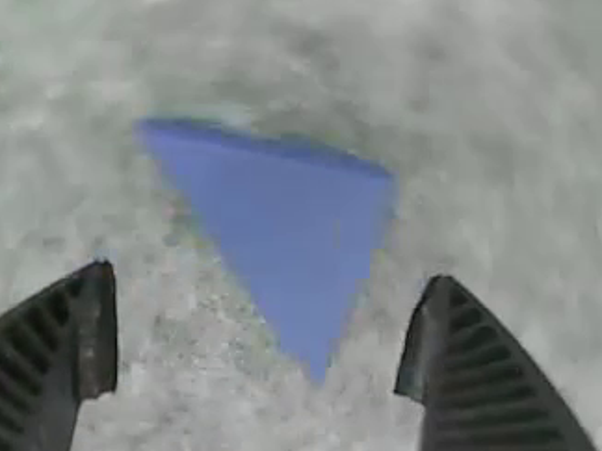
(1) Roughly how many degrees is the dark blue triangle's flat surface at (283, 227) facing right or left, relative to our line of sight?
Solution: right by 8 deg
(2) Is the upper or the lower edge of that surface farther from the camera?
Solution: lower
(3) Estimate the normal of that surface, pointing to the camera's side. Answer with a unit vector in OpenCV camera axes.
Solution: x=0.14, y=0.47, z=-0.87
